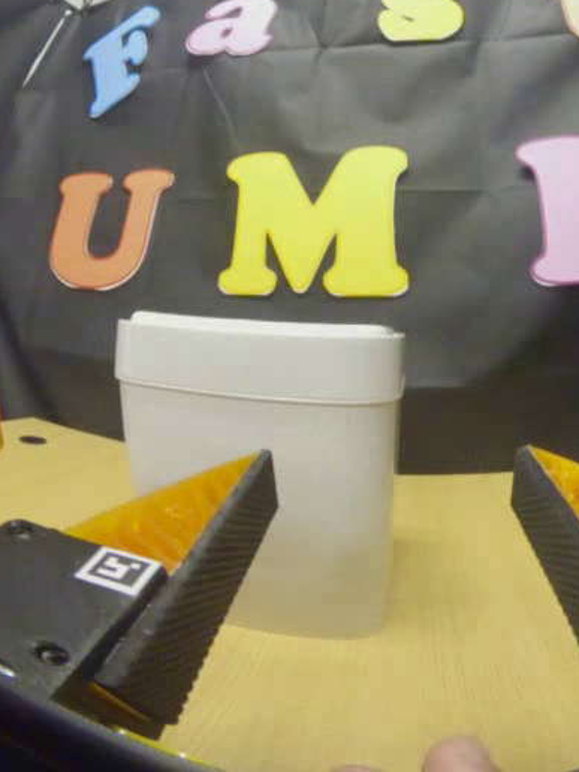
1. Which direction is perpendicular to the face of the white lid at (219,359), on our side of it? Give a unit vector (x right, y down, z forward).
[-0.17, 0.14, -0.98]
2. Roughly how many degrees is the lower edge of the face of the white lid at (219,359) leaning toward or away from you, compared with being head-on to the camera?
Away from me by 5°
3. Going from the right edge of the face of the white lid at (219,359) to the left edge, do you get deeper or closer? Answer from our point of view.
Deeper
